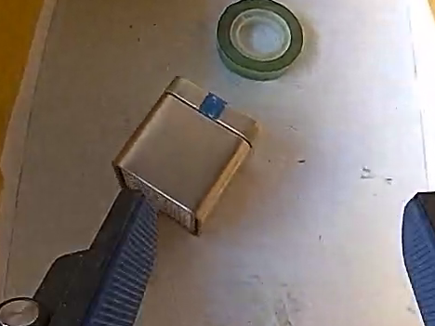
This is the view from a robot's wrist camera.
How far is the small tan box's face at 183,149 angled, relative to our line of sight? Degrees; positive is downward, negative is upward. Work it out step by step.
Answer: Normal (right, down, forward): [0.05, -0.29, -0.95]
Result: -18
